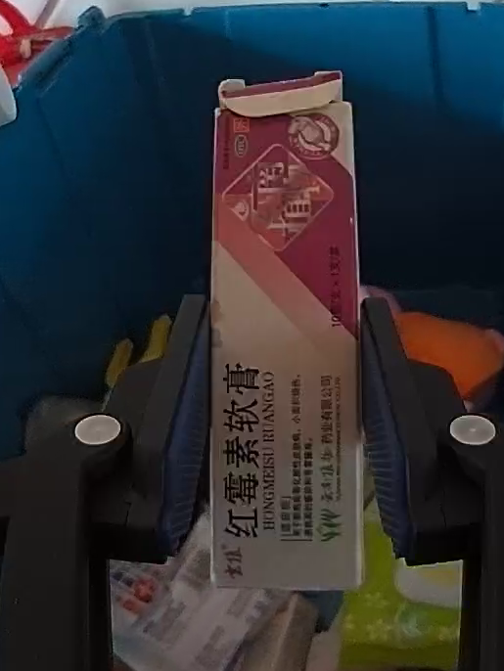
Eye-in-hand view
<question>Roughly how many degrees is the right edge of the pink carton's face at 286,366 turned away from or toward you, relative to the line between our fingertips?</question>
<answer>3 deg toward</answer>
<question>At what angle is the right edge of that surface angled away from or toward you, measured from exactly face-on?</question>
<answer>3 deg toward</answer>
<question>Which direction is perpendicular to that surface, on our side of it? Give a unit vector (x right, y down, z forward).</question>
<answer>[-0.11, -0.10, -0.99]</answer>
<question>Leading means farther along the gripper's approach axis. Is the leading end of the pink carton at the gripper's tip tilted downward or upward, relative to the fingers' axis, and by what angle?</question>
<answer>53 deg up</answer>
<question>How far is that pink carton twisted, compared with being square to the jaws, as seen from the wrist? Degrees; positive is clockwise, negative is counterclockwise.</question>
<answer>0</answer>
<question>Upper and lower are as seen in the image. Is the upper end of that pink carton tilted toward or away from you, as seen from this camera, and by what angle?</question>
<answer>7 deg away</answer>
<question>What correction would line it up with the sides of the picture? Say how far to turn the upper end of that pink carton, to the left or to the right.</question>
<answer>0 deg</answer>
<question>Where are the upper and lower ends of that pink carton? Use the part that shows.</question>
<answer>285,72 and 285,589</answer>
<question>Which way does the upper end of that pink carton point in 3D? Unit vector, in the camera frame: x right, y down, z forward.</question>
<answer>[0.01, -0.99, 0.10]</answer>
